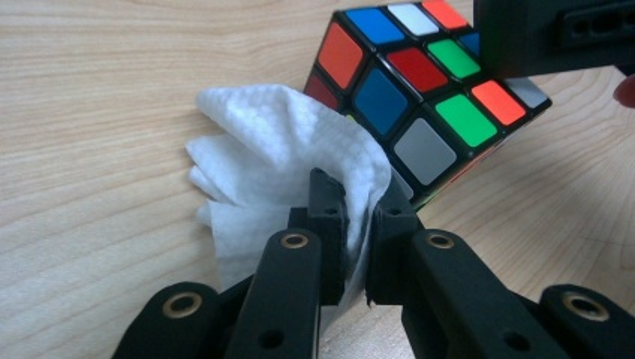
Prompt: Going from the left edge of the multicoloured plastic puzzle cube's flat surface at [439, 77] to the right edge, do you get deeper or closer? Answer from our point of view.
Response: Deeper

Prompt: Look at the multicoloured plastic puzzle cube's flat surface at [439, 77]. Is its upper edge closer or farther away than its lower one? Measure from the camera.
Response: Farther away

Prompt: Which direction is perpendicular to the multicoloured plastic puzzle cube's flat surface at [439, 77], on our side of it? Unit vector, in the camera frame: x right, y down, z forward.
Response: [0.28, -0.50, -0.82]

